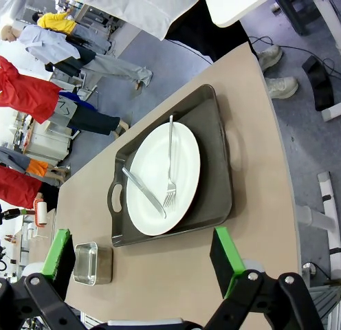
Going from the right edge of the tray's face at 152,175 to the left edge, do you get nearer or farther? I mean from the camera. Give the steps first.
Normal (right, down, forward): [-0.69, -0.28, -0.67]
Result: farther
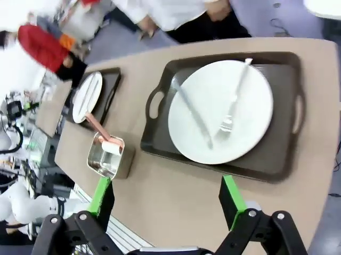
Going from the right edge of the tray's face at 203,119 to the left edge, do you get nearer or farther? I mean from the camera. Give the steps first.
Normal (right, down, forward): [-0.52, -0.30, -0.80]
Result: farther
